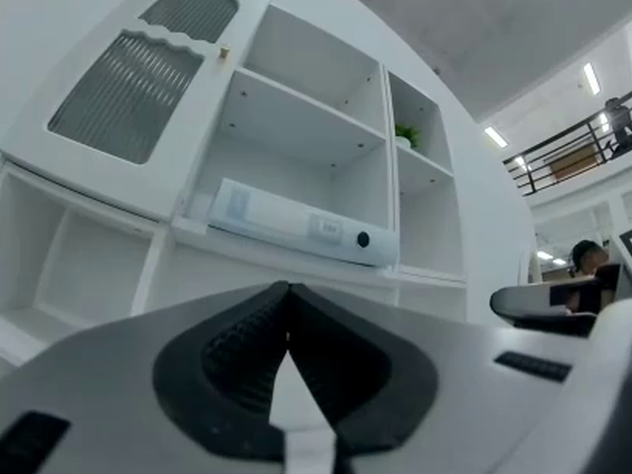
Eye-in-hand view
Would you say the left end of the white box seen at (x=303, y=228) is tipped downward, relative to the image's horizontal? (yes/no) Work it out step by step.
Ends: left (x=211, y=201); right (x=399, y=253)
Result: no

